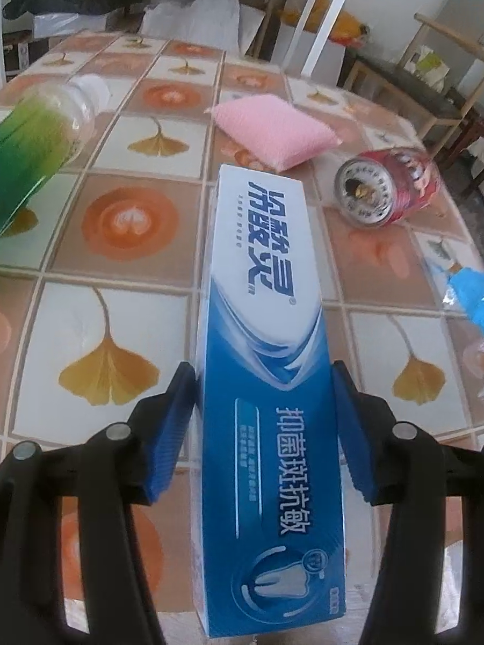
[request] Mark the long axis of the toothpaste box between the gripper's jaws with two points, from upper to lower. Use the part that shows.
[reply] [256, 164] and [277, 638]
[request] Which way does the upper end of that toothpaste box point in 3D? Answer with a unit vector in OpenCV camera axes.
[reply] x=0.00, y=-0.87, z=0.50
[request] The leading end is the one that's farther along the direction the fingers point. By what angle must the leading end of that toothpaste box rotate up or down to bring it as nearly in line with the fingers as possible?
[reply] Turn it down by 39 deg
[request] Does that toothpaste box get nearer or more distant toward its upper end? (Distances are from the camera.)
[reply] More distant
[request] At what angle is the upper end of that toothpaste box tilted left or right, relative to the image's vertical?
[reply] Left by 3 deg
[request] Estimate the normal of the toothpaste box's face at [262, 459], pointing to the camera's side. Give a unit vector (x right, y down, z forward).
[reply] x=0.22, y=-0.52, z=-0.83
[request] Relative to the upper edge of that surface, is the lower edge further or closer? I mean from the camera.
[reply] Closer
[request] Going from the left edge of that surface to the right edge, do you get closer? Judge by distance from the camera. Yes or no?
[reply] No
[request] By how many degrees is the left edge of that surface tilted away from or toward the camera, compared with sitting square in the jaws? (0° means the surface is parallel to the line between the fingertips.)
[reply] Toward by 15 deg
